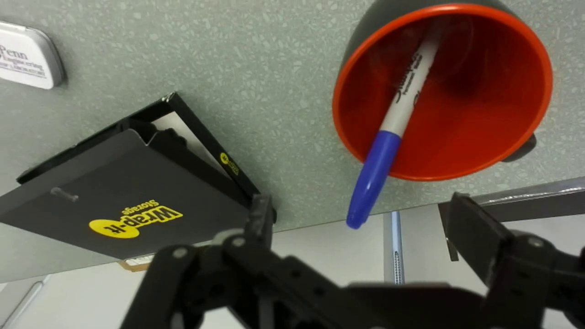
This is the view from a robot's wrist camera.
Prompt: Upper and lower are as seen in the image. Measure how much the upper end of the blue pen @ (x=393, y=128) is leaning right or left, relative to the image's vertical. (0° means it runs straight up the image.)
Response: 24° right.

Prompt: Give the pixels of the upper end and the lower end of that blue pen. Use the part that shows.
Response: (x=443, y=15) and (x=350, y=227)

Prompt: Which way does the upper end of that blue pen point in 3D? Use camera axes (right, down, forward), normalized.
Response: x=0.41, y=-0.91, z=0.07

